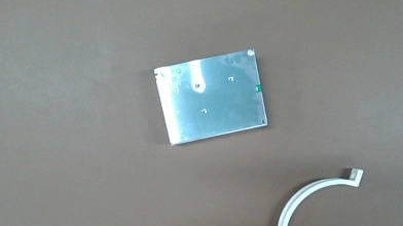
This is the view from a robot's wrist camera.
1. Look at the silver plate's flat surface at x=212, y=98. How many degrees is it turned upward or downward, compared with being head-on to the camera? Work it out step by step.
Normal (right, down, forward): (0.03, -0.01, -1.00)
Result: up by 2 degrees
